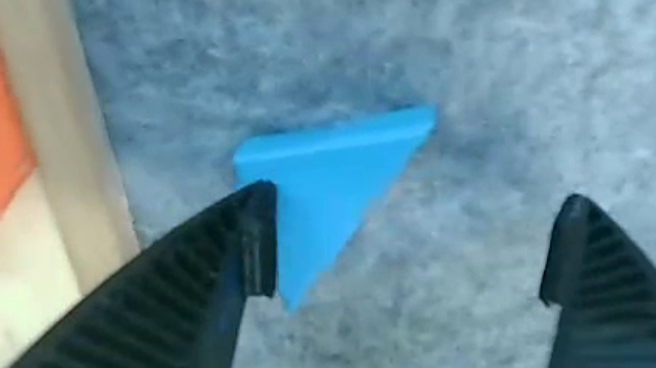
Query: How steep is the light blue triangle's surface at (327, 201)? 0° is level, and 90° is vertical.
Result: 6°.
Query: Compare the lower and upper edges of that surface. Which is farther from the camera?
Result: Lower.
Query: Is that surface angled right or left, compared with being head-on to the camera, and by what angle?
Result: Left by 8°.
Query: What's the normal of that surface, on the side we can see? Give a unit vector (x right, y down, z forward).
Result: [-0.12, 0.49, -0.86]
